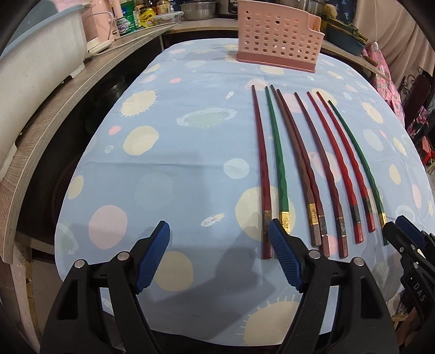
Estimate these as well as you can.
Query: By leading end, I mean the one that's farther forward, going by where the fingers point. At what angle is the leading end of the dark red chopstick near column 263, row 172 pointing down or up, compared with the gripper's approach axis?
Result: 46° up
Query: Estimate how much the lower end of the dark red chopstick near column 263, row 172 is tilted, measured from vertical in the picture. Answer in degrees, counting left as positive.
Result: -4
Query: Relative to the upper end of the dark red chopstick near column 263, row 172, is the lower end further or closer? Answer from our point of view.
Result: closer
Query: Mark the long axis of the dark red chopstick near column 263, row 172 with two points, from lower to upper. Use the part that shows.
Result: column 266, row 259 and column 252, row 85
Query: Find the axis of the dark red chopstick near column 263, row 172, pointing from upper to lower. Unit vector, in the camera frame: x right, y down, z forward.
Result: x=-0.07, y=0.87, z=-0.48
